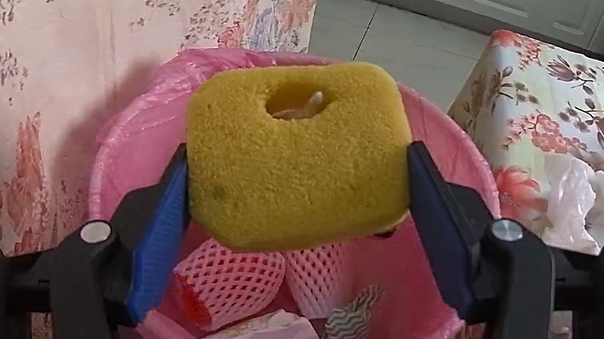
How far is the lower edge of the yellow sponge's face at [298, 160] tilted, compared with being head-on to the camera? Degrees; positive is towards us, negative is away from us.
18
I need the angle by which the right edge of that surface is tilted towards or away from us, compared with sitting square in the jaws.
1 deg away
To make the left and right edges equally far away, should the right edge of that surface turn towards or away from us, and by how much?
Turn it 2 deg towards us
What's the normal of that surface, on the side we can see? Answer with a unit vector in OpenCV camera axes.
(0.04, -0.29, -0.96)
